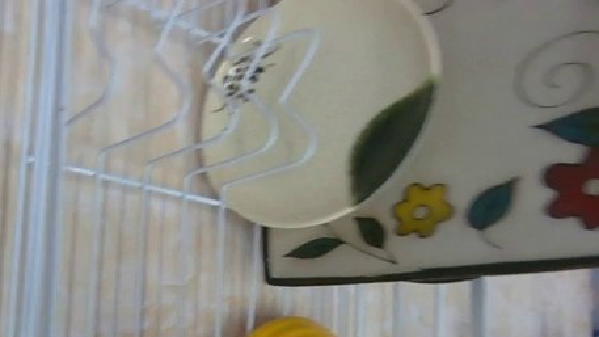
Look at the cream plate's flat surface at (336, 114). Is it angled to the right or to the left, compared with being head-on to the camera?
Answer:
left
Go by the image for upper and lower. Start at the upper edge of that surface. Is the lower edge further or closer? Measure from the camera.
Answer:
closer
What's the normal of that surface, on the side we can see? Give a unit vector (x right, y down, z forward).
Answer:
(-0.49, -0.28, -0.82)
